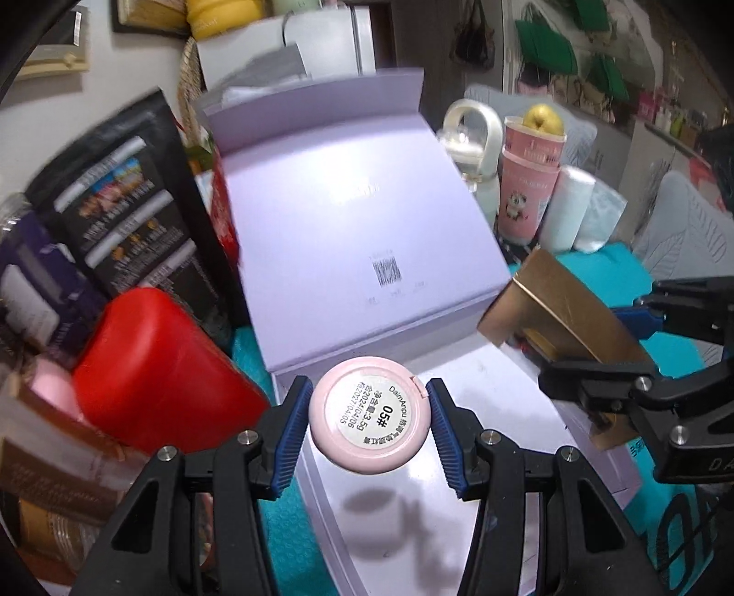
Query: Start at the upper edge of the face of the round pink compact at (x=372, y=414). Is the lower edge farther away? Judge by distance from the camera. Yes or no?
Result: No.
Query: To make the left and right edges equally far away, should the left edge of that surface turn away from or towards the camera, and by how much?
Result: Turn it 5 degrees away from the camera.
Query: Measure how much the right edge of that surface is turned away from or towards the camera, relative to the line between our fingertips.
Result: 3 degrees away from the camera.
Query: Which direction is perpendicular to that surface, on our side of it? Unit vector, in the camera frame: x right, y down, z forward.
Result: [0.06, -0.58, -0.81]
